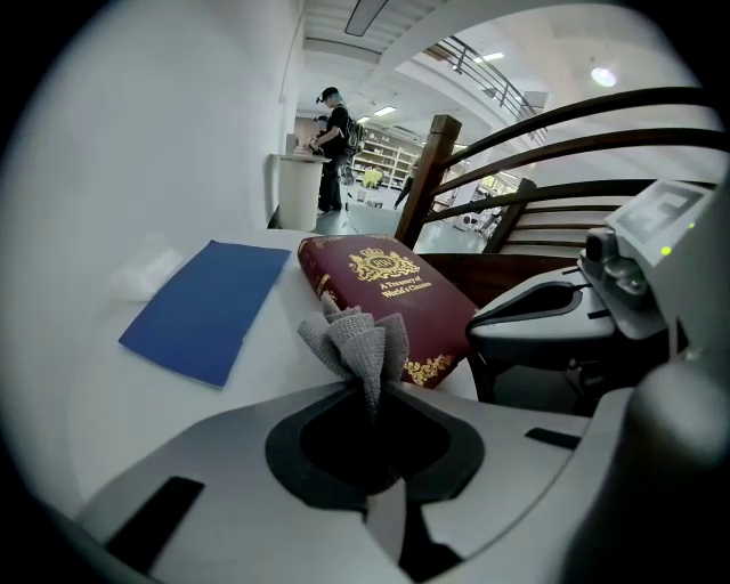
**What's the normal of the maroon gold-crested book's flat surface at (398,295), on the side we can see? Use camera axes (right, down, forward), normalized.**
(0.23, -0.71, -0.66)

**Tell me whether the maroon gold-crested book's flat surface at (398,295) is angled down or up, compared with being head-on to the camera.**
up

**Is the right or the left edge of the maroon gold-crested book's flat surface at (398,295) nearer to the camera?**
the left edge

